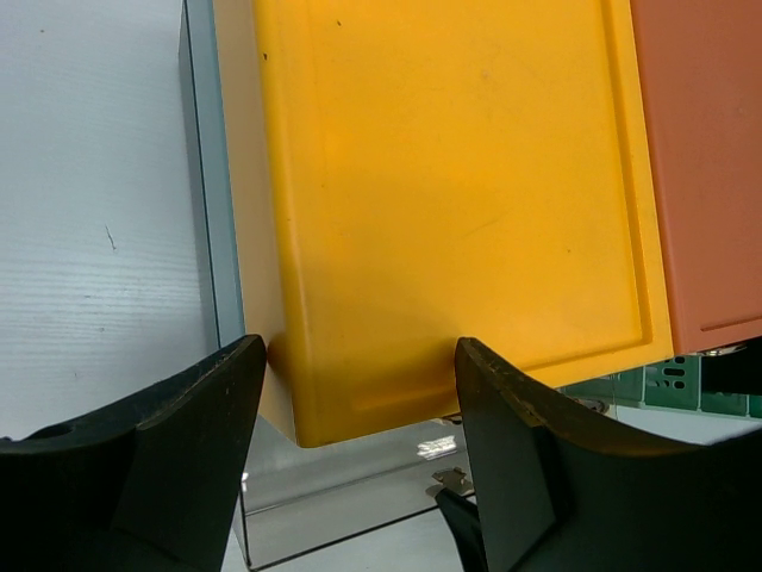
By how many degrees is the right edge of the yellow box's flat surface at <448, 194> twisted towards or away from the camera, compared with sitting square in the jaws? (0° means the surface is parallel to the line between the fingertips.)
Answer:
Away from the camera by 23°
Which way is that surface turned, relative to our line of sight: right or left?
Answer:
Right
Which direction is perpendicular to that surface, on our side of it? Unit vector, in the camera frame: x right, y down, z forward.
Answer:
[0.40, -0.05, -0.92]
